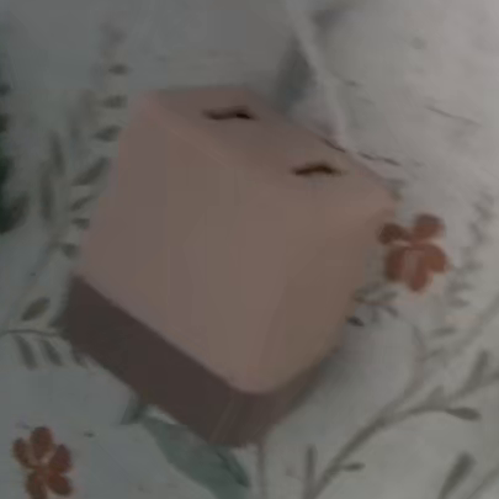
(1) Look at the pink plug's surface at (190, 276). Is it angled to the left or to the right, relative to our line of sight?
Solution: Left
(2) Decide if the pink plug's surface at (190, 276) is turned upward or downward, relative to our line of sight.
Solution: Down
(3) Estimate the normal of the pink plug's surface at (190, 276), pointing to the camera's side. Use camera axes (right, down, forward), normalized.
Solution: (-0.57, 0.22, -0.79)
